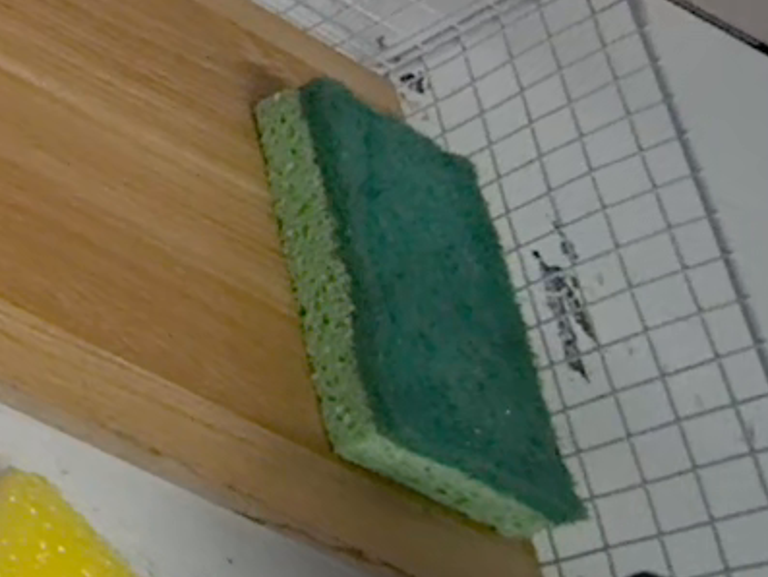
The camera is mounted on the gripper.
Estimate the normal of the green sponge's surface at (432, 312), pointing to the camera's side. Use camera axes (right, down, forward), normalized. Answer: x=0.79, y=-0.42, z=-0.46
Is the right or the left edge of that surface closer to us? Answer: the left edge
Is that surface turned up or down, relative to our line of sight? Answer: up
